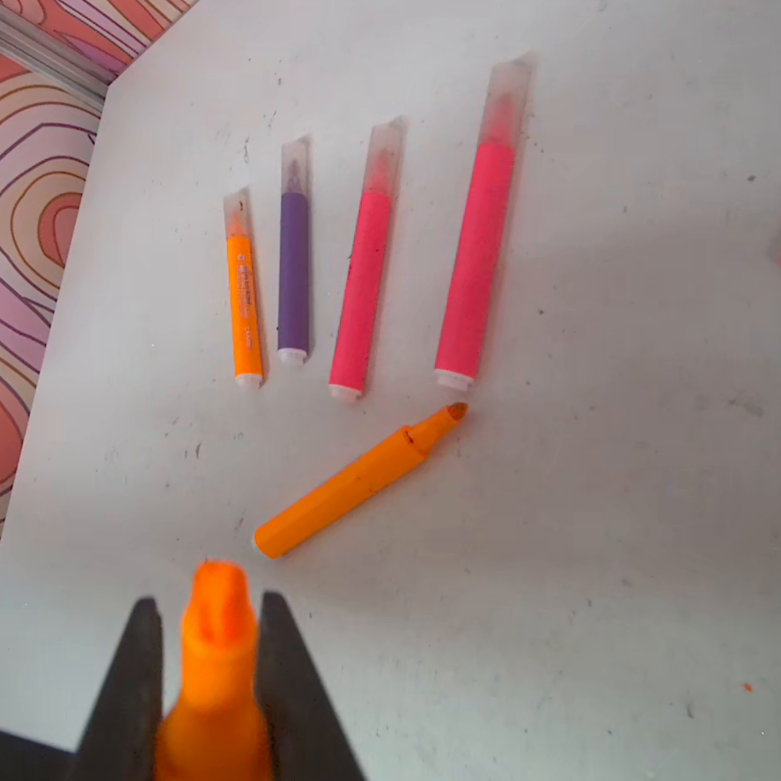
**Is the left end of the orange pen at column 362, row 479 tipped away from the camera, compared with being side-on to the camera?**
Yep.

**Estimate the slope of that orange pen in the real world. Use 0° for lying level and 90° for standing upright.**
0 deg.

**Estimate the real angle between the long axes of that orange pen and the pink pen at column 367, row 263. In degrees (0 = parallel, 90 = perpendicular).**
53 deg.

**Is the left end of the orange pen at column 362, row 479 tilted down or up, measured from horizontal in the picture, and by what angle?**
Down by 34 deg.

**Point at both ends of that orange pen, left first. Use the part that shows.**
column 259, row 550 and column 467, row 407

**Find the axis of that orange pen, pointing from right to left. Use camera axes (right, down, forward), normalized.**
(-0.74, 0.55, 0.39)

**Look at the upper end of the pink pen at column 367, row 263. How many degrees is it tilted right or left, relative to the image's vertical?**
Right by 9 deg.

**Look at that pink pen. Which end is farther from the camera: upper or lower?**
Upper.

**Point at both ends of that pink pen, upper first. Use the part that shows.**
column 390, row 119 and column 344, row 401

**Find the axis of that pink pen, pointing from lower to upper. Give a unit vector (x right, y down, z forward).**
(0.17, -0.97, 0.16)

